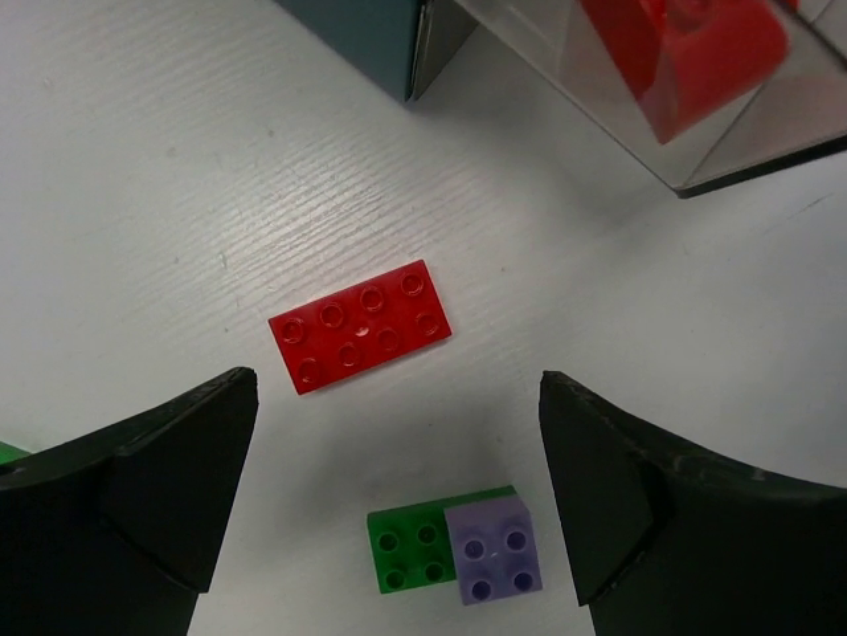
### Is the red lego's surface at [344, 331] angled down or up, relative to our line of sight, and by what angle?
5 deg down

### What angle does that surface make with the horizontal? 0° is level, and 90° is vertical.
1 deg

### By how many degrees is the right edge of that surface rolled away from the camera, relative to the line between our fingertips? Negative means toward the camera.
4

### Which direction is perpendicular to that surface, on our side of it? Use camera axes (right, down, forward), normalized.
x=0.08, y=0.06, z=-0.99

